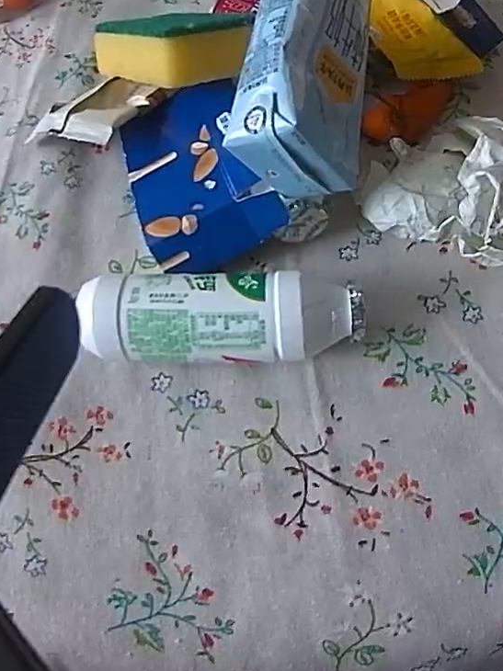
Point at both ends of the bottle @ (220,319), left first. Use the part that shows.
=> (76,317) and (363,313)
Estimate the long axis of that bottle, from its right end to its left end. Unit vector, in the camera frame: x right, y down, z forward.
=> [-1.00, 0.03, 0.09]
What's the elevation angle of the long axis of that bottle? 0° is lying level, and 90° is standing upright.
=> 1 degree
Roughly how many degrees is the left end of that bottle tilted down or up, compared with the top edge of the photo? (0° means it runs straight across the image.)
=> 1 degree down
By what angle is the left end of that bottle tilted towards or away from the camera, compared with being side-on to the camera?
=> 9 degrees away
